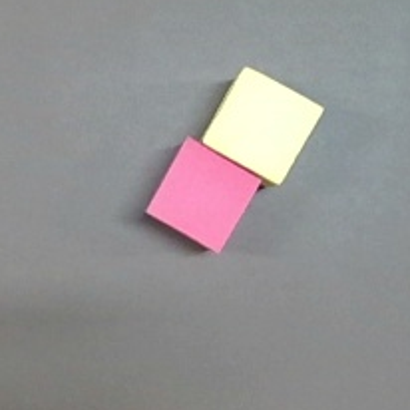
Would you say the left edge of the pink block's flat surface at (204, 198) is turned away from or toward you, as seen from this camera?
toward me

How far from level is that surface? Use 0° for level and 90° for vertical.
5 deg

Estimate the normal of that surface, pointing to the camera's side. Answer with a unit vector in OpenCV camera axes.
[0.16, 0.00, -0.99]

